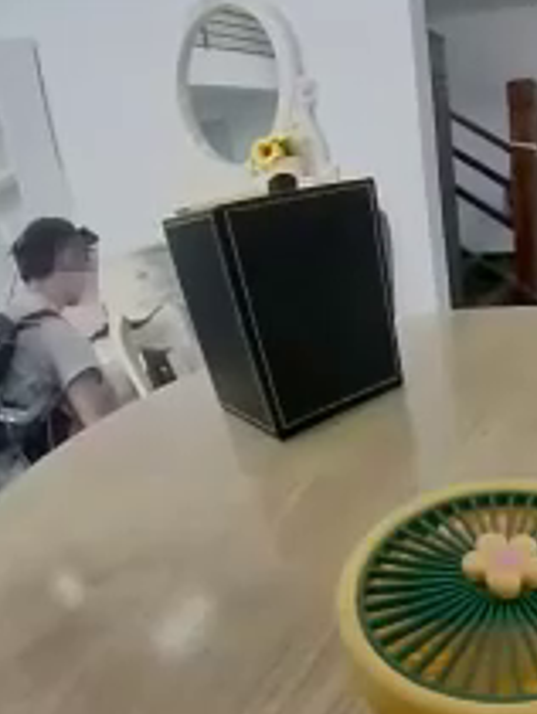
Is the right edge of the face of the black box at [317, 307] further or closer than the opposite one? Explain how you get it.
Normal (right, down, forward): x=0.42, y=0.16, z=-0.89
Result: further

